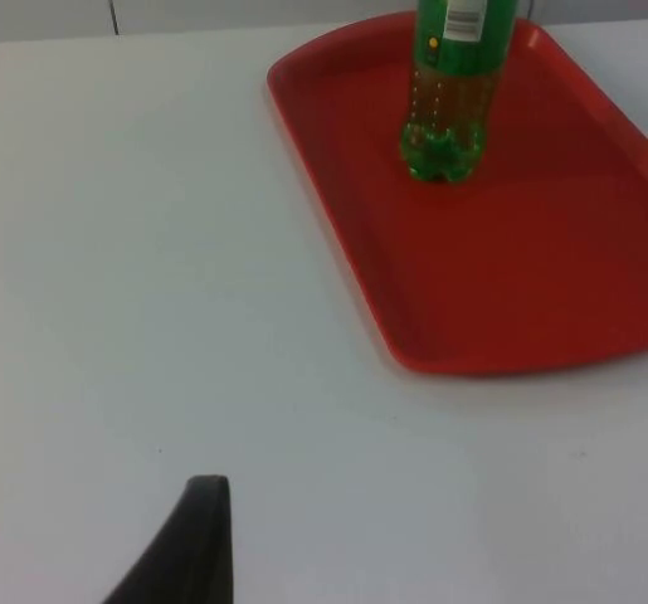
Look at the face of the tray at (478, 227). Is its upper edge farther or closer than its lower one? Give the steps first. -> Normal (right, down, forward): [0.04, -0.66, -0.75]
Result: Farther
